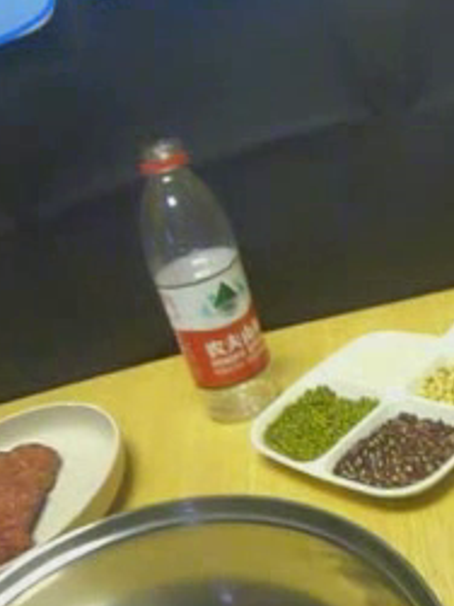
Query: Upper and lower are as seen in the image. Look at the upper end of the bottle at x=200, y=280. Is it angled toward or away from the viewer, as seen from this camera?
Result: toward
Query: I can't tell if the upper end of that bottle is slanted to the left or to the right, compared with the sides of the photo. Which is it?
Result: left
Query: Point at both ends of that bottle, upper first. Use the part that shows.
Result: x=158, y=141 and x=250, y=417
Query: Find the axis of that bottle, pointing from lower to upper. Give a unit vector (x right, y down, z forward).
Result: x=-0.29, y=-0.93, z=-0.22
